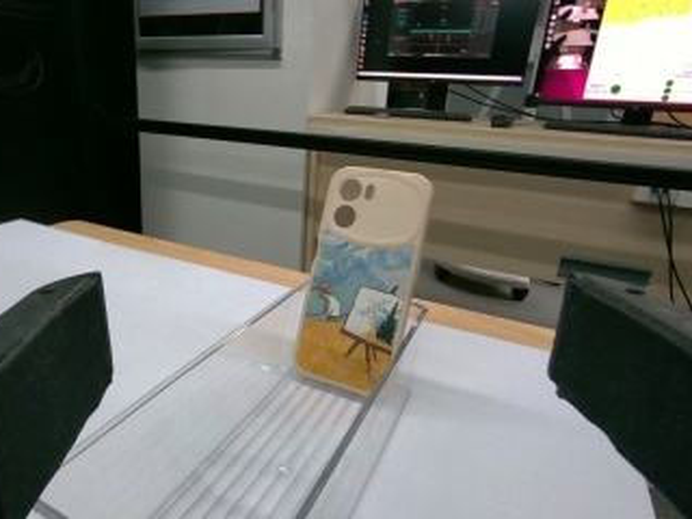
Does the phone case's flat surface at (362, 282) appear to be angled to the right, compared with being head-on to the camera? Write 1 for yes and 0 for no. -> 0
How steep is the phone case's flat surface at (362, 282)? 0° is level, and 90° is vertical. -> 67°
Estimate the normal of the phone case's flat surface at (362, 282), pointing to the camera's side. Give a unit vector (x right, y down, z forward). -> x=-0.31, y=-0.10, z=-0.95
